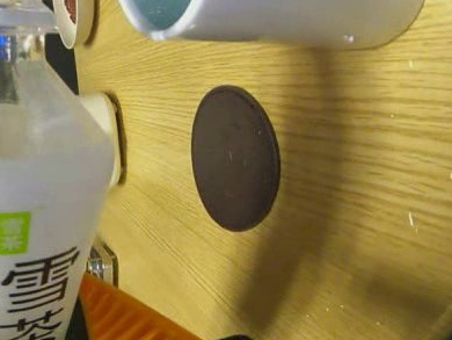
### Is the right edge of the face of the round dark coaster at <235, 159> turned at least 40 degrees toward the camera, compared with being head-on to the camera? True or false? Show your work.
Normal (right, down, forward): (-0.82, 0.10, -0.57)
Result: True.

